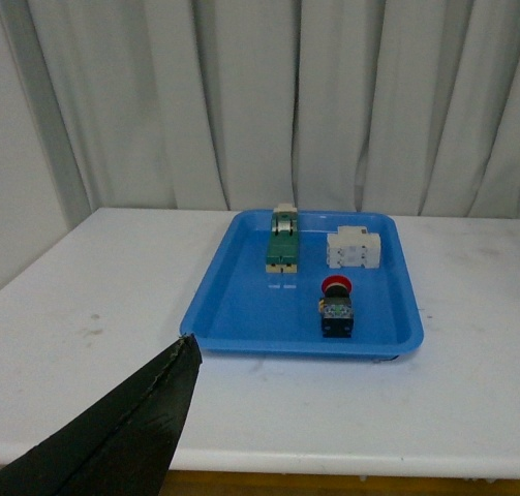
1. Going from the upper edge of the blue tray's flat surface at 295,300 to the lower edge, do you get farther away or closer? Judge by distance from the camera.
closer
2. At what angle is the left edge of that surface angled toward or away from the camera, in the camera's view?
2° away
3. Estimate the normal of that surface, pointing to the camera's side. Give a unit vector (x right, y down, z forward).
x=-0.06, y=-0.86, z=-0.50
